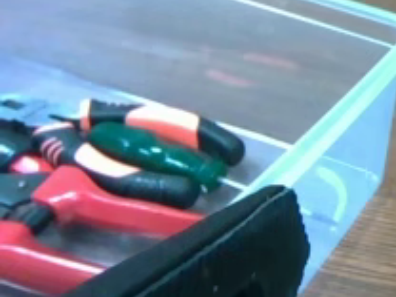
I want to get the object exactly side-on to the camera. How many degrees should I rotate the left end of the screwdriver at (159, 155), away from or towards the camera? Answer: Turn it 35° towards the camera.
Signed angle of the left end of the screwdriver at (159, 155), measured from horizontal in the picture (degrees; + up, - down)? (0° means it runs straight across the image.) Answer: 19
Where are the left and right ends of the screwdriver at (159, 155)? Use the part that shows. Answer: (90, 131) and (222, 177)
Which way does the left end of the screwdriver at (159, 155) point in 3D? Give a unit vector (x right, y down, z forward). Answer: x=-0.77, y=-0.35, z=0.54
